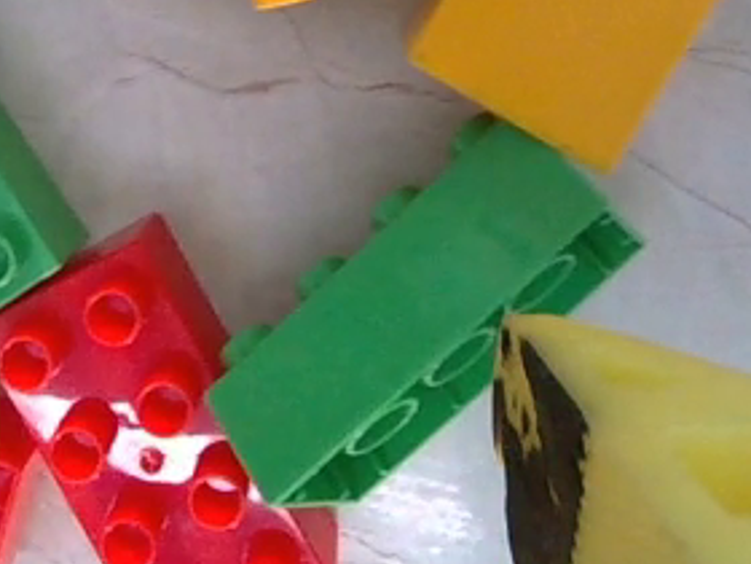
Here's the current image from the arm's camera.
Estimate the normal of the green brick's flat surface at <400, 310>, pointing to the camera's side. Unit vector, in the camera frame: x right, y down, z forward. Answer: [-0.35, -0.08, -0.93]
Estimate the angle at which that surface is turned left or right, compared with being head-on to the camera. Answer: 19 degrees left.
